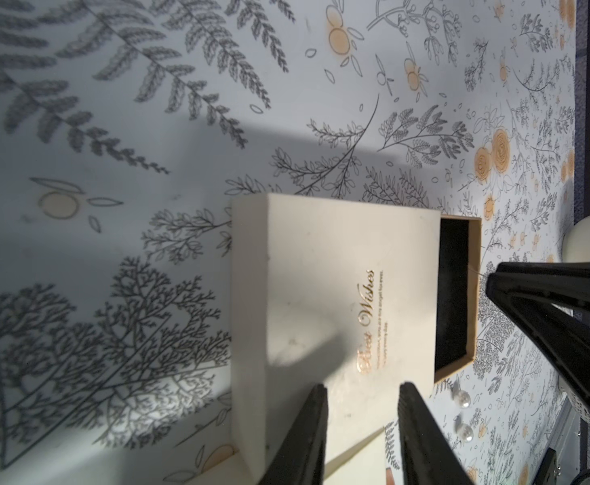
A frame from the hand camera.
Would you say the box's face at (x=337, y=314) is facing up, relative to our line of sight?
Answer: No.
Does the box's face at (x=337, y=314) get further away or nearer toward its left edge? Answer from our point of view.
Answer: Nearer.
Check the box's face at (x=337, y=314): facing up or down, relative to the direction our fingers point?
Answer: Up.
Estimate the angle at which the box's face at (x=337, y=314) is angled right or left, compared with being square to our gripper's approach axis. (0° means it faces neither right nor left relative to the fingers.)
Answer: Right by 41°.
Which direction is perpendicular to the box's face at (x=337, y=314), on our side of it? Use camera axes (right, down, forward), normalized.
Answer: [0.45, 0.08, -0.89]
